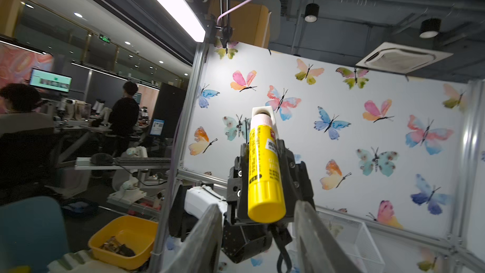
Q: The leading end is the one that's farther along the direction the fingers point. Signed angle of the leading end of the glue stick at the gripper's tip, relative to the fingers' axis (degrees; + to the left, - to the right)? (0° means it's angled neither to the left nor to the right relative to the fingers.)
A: 2
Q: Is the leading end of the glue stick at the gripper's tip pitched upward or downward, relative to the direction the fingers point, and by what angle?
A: Up by 11 deg
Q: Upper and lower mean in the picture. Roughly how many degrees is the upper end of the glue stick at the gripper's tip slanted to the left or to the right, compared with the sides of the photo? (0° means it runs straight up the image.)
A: Left by 4 deg
